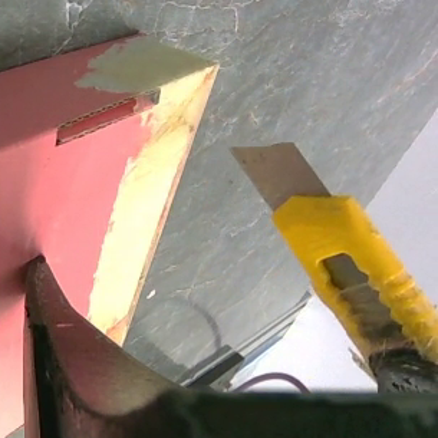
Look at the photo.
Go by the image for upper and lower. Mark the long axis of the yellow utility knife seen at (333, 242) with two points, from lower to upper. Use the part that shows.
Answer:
(424, 367) and (254, 135)
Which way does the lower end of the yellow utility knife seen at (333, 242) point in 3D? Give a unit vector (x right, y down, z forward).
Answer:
x=0.53, y=0.85, z=-0.04
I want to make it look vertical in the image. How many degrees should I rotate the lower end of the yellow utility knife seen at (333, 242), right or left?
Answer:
Turn it left by 36 degrees
